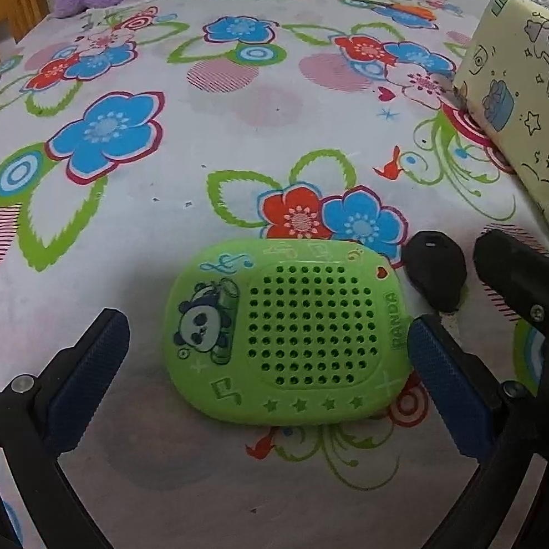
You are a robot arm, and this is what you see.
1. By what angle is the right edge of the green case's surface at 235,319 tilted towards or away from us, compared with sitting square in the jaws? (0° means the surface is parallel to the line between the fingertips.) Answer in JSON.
{"direction": "none", "degrees": 0}
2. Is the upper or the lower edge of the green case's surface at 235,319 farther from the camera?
upper
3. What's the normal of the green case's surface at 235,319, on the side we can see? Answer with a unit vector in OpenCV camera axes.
(0.03, -0.46, -0.89)
